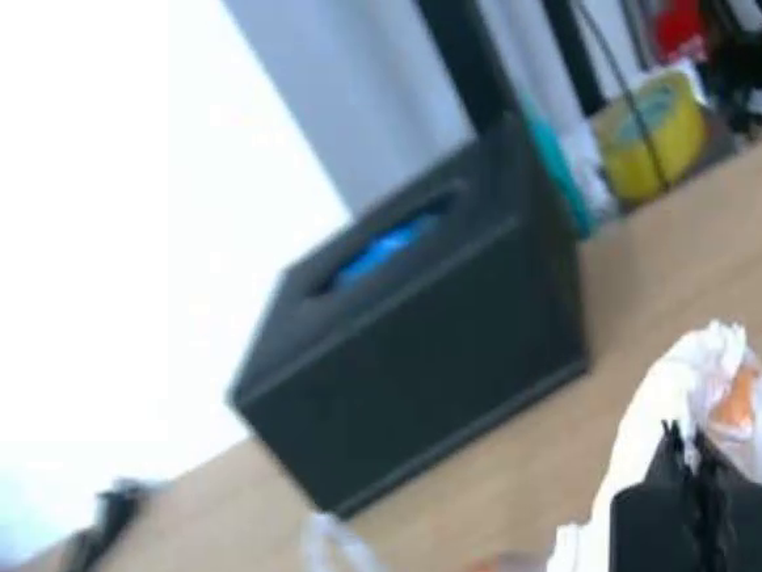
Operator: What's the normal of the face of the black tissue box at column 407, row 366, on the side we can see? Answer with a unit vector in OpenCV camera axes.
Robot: (-0.13, 0.50, -0.85)
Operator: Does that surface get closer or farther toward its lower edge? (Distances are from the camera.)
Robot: Farther.
